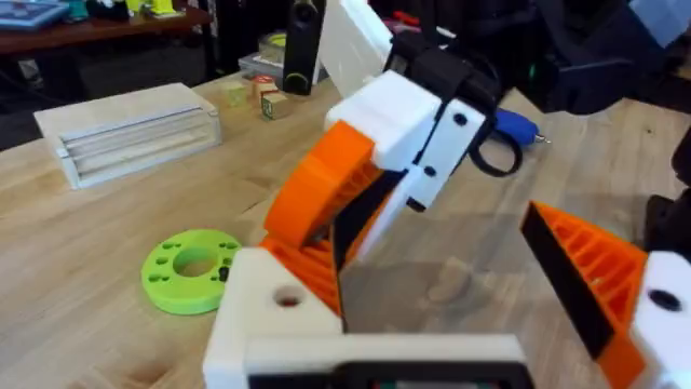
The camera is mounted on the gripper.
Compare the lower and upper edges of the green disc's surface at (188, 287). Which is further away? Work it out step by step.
Normal (right, down, forward): x=0.07, y=-0.79, z=-0.60
Result: upper
